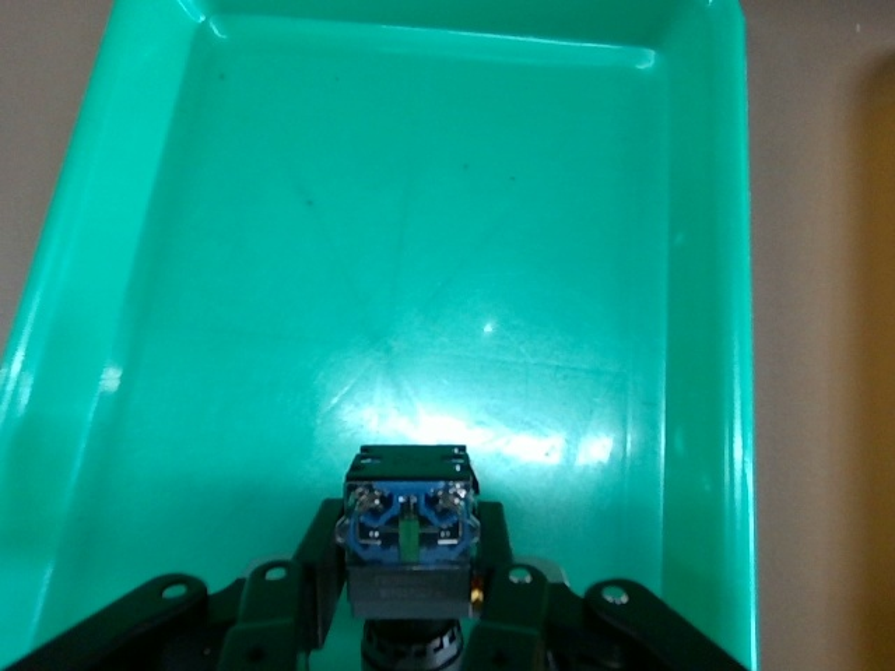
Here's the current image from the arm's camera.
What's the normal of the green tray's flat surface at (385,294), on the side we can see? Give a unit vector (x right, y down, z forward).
x=-0.02, y=-0.25, z=-0.97
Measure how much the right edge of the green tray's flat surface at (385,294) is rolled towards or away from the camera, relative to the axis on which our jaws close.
1 deg towards the camera
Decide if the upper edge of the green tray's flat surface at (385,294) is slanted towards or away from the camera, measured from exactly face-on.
away from the camera
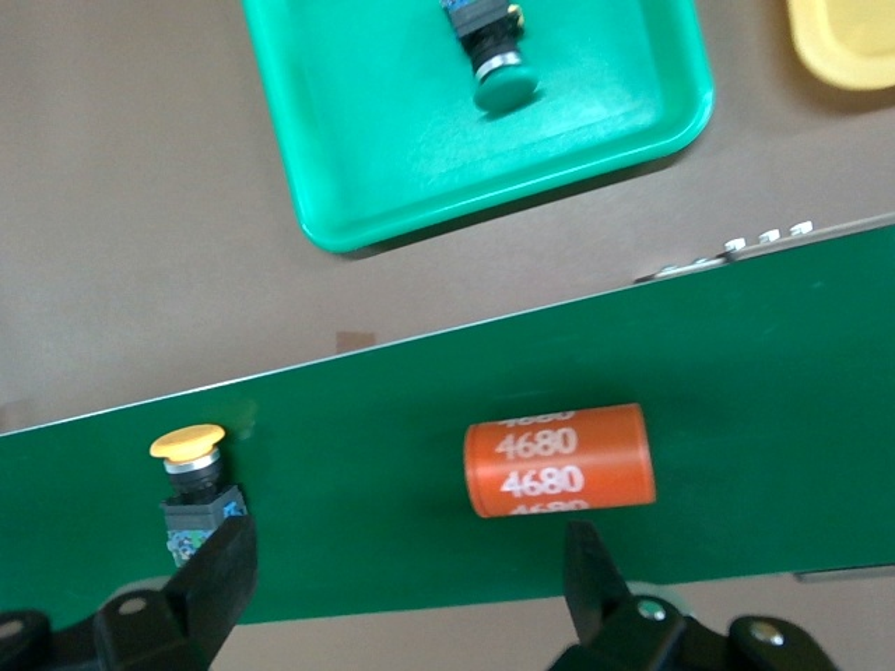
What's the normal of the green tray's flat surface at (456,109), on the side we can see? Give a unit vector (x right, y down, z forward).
x=-0.25, y=0.08, z=-0.96
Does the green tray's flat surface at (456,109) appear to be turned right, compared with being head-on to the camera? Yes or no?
no
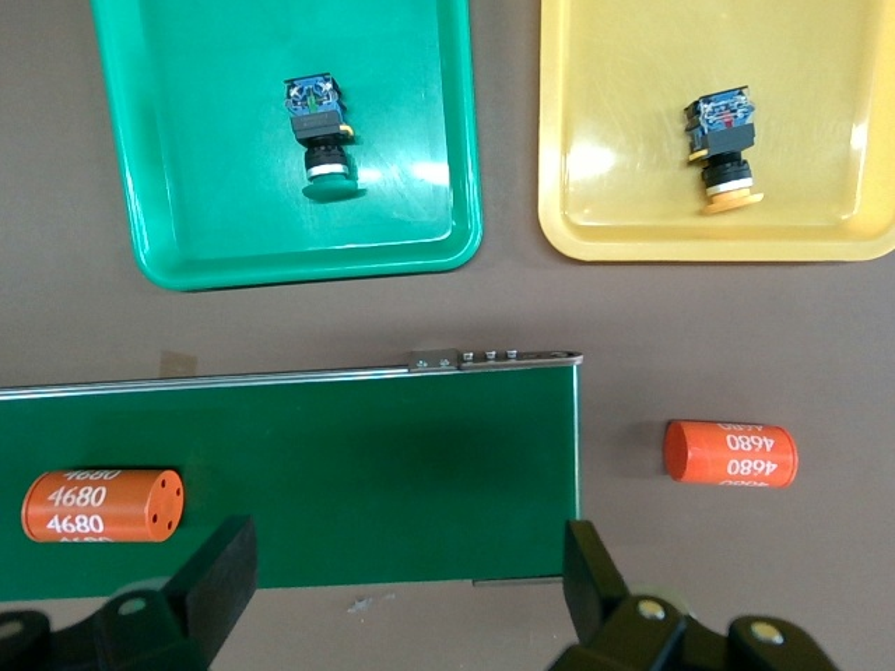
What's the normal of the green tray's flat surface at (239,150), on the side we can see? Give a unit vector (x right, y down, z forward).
x=-0.03, y=0.16, z=-0.99
